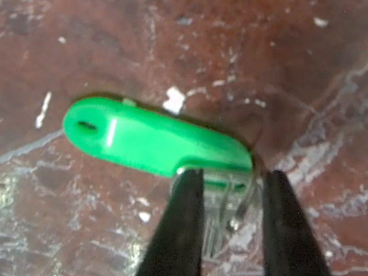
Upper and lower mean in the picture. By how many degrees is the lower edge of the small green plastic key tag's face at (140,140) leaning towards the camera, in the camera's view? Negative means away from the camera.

-48

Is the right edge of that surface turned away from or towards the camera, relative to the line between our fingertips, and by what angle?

Towards the camera by 8°.

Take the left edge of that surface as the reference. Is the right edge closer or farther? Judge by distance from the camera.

Closer.

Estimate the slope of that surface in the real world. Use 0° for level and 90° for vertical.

9°.

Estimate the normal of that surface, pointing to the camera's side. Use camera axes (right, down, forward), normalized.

[-0.21, 0.72, -0.66]

